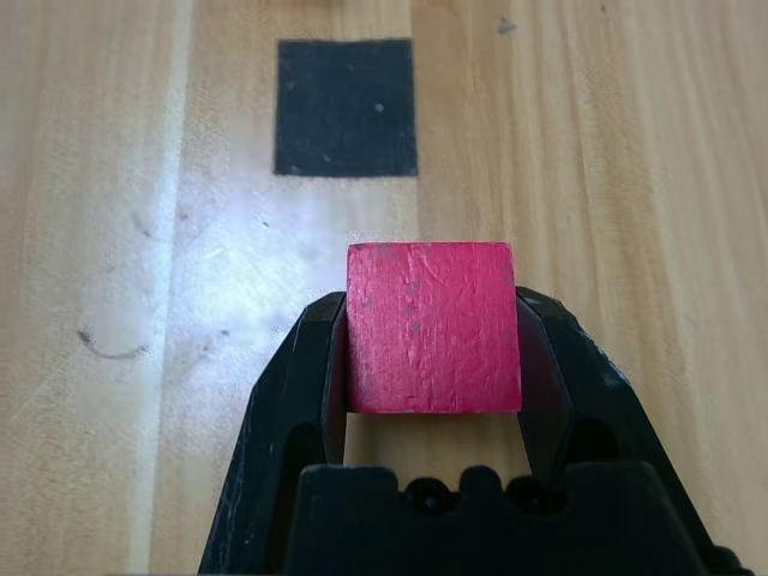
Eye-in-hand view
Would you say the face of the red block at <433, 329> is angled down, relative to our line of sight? No
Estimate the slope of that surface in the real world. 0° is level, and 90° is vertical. 5°
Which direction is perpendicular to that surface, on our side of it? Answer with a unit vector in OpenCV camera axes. x=-0.04, y=-0.25, z=-0.97
